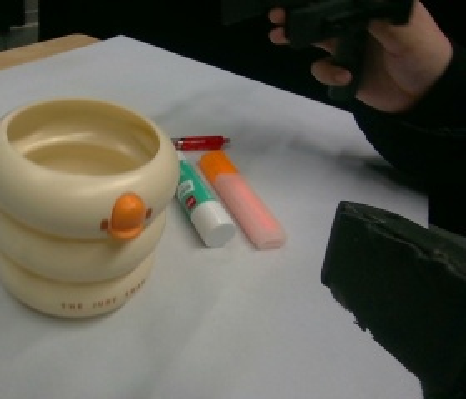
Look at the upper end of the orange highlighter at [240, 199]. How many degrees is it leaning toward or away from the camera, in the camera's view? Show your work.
Ends: upper [206, 153]; lower [276, 248]
Axis, lower to upper (right, down, forward): x=-0.45, y=-0.66, z=0.60
Result: 37 degrees away
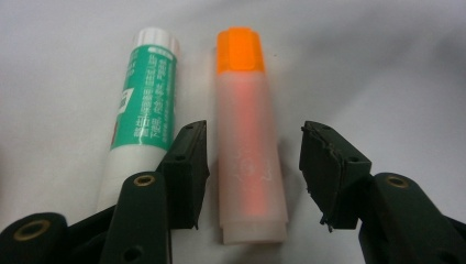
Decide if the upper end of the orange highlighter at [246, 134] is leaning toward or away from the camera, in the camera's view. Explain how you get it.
Ends: upper [239, 27]; lower [254, 242]
Axis, lower to upper (right, down, forward): x=-0.03, y=-0.86, z=0.50
Result: away
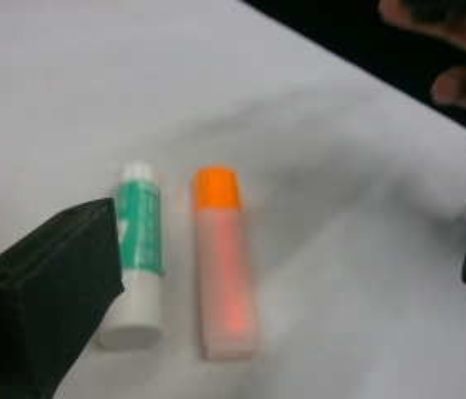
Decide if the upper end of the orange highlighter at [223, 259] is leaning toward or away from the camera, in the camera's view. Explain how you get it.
Ends: upper [214, 166]; lower [232, 358]
Axis, lower to upper (right, down, forward): x=-0.10, y=-0.75, z=0.65
Result: away
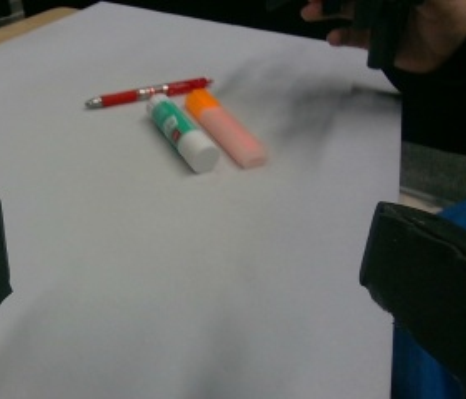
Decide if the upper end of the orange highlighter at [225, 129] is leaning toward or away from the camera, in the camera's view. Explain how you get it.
Ends: upper [189, 93]; lower [260, 166]
Axis, lower to upper (right, down, forward): x=-0.51, y=-0.65, z=0.56
Result: away
